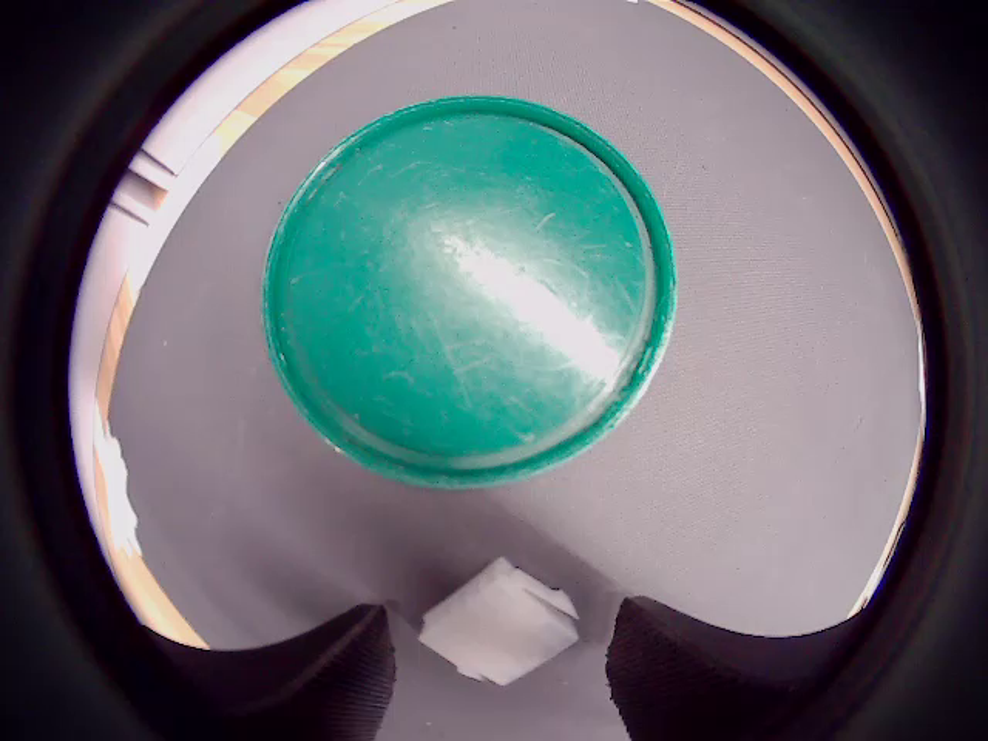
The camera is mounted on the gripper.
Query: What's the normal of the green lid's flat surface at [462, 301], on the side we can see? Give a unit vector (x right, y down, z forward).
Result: [0.02, -0.06, -1.00]
